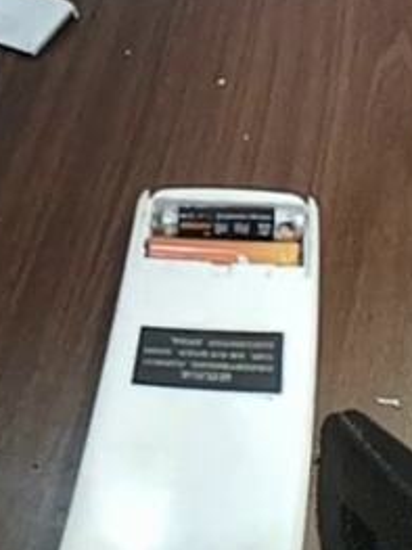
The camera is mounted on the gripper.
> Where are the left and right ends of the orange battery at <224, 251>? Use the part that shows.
<147, 246> and <302, 254>
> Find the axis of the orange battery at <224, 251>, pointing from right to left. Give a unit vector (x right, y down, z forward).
[-1.00, -0.07, 0.05]
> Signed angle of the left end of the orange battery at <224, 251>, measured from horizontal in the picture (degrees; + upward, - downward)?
3
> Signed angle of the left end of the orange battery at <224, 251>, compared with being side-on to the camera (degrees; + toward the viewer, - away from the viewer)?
-2
